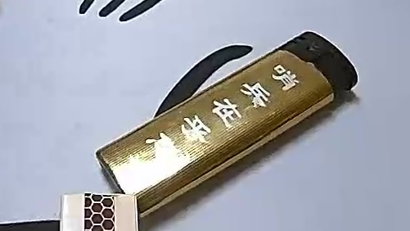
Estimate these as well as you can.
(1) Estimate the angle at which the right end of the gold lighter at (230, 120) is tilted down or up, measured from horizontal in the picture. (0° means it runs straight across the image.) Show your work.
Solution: Ends: right (343, 50); left (114, 189)
Result: up by 31°
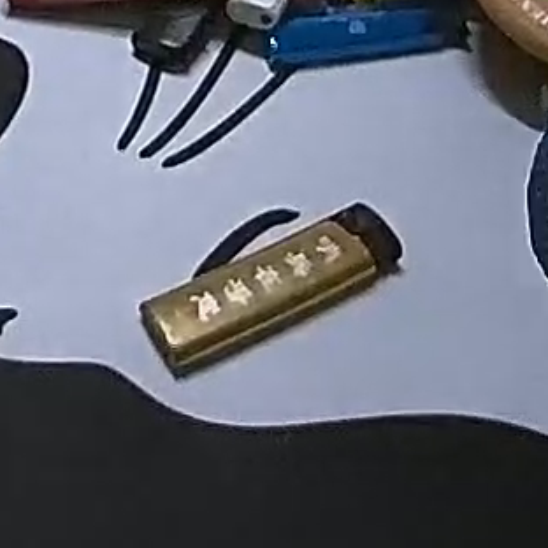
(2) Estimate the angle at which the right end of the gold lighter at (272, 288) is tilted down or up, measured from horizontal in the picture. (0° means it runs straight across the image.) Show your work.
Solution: Ends: right (391, 227); left (151, 343)
Result: up by 26°
